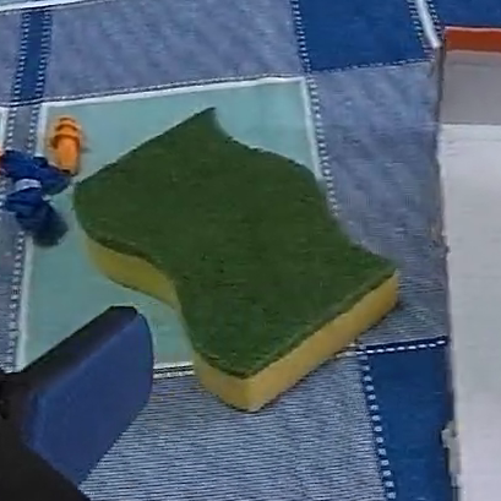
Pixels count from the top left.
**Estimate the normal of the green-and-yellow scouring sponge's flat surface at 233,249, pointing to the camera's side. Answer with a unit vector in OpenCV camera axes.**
[-0.08, -0.61, -0.79]

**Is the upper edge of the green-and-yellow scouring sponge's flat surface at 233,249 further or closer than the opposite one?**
Further.

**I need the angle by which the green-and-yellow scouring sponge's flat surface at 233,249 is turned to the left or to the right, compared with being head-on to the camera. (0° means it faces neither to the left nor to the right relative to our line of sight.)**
7° left.

